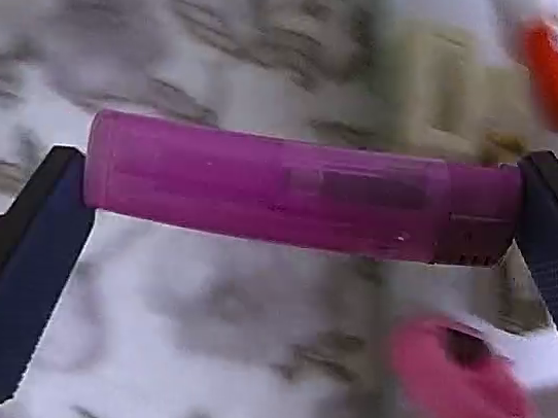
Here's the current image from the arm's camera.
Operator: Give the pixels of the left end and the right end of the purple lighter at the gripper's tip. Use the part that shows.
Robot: (83, 158) and (520, 221)
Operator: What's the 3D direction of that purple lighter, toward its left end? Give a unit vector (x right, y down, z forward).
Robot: [-0.99, -0.15, -0.02]
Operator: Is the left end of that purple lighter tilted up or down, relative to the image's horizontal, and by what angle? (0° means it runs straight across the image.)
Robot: Up by 8 deg
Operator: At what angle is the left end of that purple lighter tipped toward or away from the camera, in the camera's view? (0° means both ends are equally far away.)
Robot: Toward the camera by 3 deg
